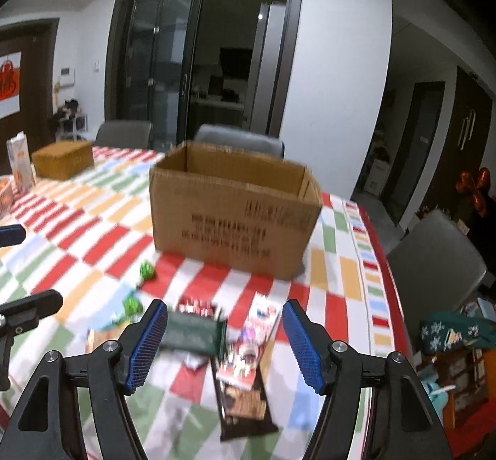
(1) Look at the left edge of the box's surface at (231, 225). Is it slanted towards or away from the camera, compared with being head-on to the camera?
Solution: away
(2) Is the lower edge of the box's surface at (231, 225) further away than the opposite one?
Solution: yes
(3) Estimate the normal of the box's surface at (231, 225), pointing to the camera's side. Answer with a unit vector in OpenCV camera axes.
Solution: x=-0.14, y=0.59, z=-0.79
